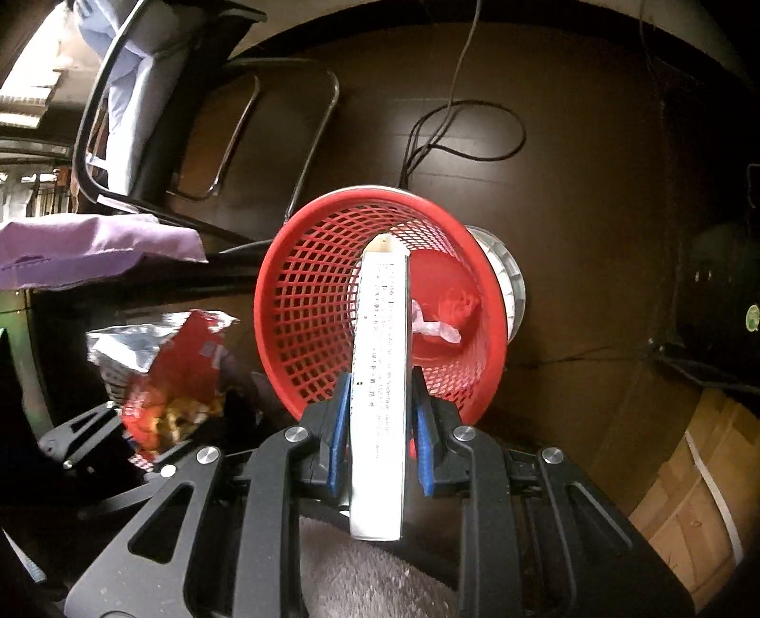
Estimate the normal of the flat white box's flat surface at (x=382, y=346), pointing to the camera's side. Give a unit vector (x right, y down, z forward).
x=0.06, y=-0.42, z=-0.91

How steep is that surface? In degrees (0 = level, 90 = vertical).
42°.

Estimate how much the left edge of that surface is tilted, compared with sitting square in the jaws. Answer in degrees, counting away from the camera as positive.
-3

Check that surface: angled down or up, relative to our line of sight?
Up.

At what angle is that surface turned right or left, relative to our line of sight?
Right by 4°.

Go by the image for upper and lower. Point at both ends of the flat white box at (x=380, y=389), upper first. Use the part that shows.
(x=386, y=234) and (x=374, y=541)

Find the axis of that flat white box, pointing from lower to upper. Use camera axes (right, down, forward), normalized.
x=0.04, y=-0.92, z=0.39

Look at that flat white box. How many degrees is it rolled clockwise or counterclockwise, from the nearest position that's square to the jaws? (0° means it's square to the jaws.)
Clockwise by 3°.

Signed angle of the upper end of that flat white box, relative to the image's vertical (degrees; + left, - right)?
-2

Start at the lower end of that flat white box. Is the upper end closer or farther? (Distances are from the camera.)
Farther.

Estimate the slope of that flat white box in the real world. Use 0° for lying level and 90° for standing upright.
28°.

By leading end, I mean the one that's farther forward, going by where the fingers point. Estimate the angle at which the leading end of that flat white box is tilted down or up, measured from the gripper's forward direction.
Up by 51°.

